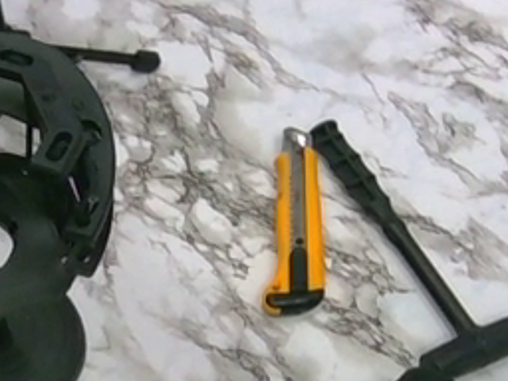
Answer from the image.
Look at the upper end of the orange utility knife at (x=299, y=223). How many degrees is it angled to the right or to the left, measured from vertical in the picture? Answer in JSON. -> {"direction": "left", "degrees": 1}
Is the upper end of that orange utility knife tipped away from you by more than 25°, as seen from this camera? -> Yep
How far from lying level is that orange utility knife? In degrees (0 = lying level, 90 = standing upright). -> 2°
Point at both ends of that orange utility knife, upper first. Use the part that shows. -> (x=297, y=129) and (x=300, y=314)
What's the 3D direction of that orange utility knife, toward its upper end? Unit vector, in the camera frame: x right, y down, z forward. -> x=-0.01, y=-0.79, z=0.61
